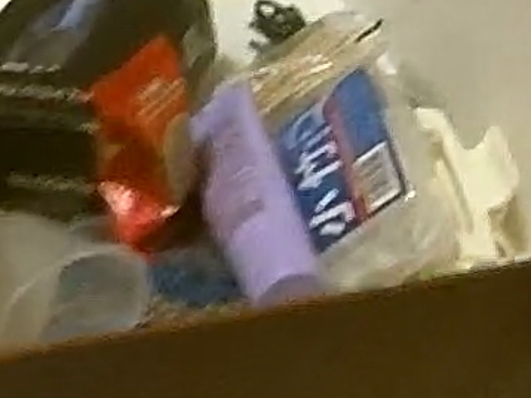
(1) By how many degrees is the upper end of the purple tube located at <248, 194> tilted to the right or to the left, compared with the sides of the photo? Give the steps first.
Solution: Ends: upper <214, 86>; lower <279, 304>
Result: 17° left.
